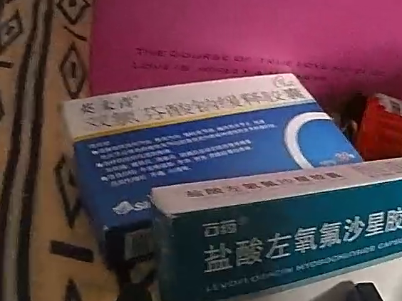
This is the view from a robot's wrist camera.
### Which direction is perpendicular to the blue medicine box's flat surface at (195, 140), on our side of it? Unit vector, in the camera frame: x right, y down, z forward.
(0.19, -0.68, -0.71)

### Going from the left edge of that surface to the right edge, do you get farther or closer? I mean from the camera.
Farther

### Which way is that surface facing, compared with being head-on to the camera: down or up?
Up

